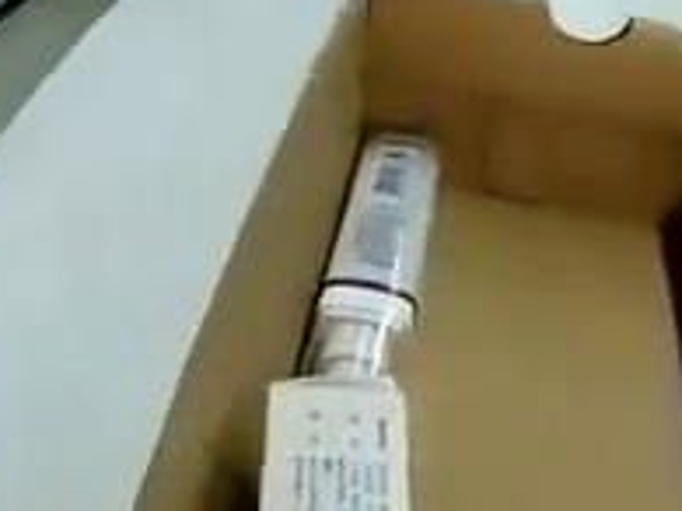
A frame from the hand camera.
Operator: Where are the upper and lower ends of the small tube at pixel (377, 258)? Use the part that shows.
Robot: (409, 135) and (345, 382)
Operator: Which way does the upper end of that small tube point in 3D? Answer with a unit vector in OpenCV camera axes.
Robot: x=0.21, y=-0.71, z=0.67
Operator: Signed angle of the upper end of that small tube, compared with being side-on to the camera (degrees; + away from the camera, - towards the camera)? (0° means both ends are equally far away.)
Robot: 44
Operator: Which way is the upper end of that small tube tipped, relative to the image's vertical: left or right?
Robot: right
